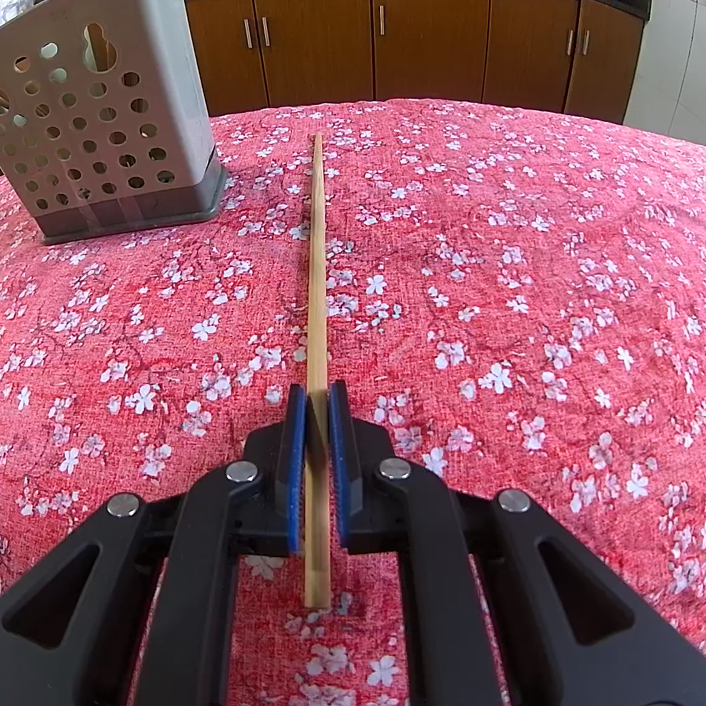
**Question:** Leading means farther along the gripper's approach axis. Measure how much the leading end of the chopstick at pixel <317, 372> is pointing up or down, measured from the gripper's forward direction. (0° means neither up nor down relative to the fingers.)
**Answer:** 34° up

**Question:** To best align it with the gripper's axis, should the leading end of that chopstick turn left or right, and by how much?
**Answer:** 0°

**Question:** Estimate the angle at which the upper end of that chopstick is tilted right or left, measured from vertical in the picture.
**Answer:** 0°

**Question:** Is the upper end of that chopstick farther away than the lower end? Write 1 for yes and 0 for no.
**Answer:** 1

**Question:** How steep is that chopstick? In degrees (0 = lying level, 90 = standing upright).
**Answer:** 0°

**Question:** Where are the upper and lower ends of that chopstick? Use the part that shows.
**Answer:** <317, 133> and <317, 608>

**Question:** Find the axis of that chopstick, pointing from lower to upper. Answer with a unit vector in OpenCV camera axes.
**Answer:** x=-0.06, y=-0.84, z=0.54

